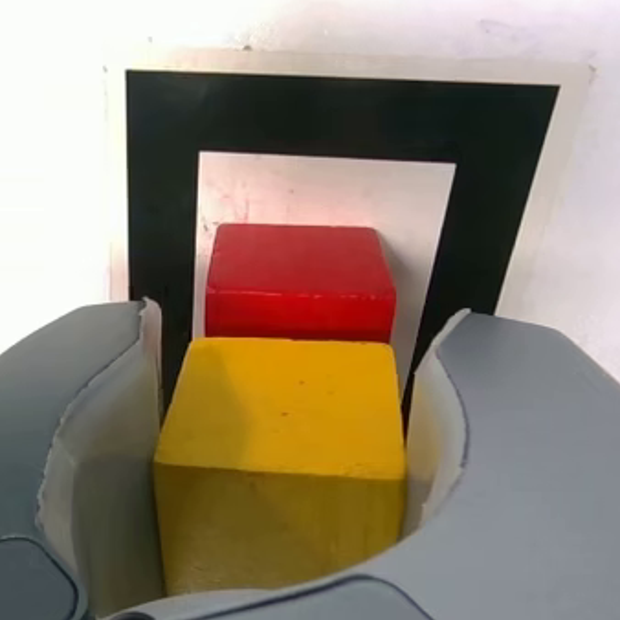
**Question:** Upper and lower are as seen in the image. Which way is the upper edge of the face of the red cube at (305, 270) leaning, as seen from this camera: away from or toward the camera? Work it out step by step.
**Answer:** Normal (right, down, forward): x=0.07, y=-0.88, z=-0.46
Result: Away from the camera.

